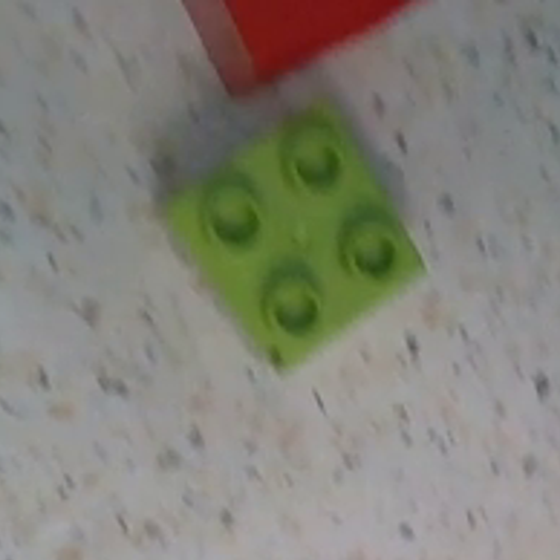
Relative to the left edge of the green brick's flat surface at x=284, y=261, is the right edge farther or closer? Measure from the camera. Farther.
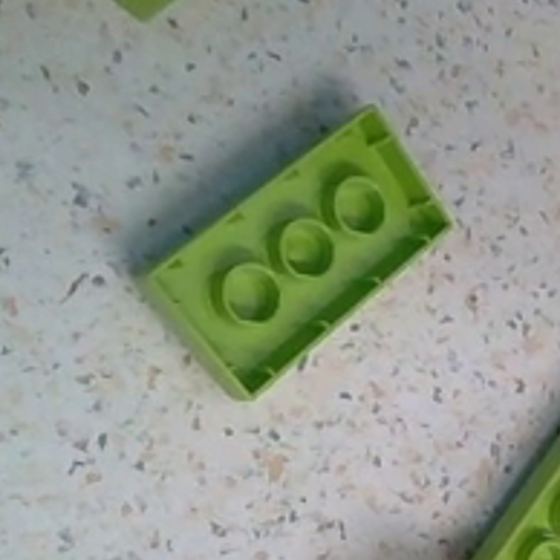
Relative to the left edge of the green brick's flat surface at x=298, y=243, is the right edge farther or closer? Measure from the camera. Farther.
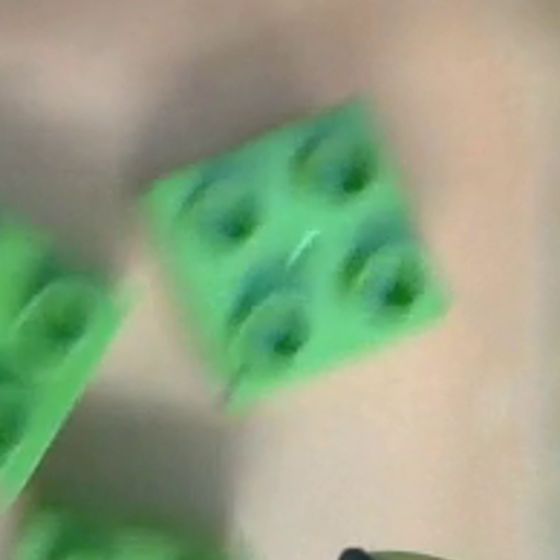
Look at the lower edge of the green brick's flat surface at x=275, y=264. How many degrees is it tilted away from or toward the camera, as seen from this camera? Away from the camera by 1 deg.
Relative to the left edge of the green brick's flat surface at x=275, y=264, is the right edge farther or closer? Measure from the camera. Farther.
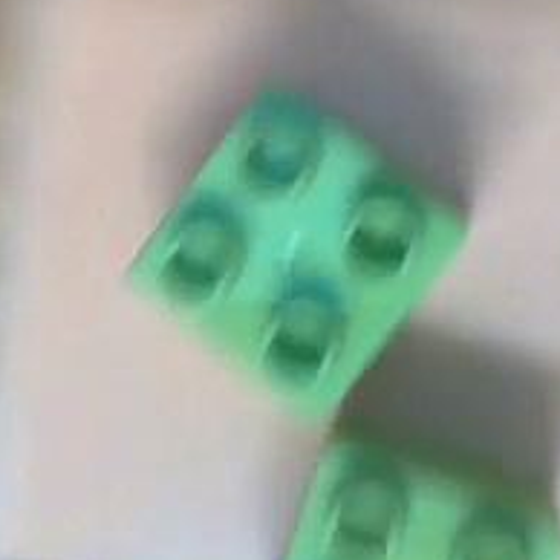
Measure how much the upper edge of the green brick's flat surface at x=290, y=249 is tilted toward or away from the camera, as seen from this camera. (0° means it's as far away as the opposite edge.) Toward the camera by 4 deg.
